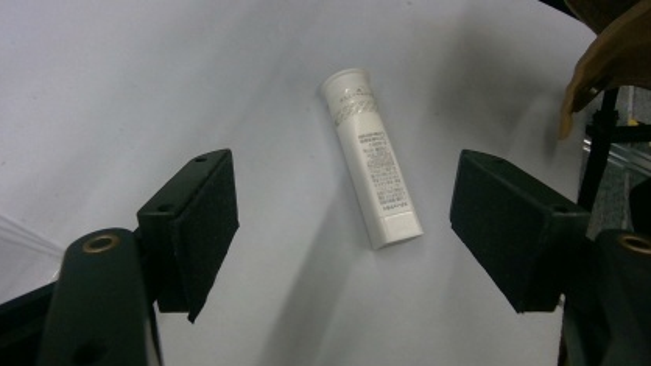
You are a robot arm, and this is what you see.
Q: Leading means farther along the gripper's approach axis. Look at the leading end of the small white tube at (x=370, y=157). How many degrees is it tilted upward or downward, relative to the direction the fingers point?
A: 55° up
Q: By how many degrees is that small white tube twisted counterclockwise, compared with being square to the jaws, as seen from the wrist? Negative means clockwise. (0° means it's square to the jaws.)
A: 18
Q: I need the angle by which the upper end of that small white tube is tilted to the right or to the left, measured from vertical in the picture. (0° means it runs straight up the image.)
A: 18° left
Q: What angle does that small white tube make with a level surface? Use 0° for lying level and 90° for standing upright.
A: 4°
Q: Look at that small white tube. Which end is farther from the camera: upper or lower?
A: upper
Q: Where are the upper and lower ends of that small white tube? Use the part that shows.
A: (x=342, y=71) and (x=397, y=243)
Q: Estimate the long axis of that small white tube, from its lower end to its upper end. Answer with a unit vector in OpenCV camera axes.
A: [-0.26, -0.93, 0.28]
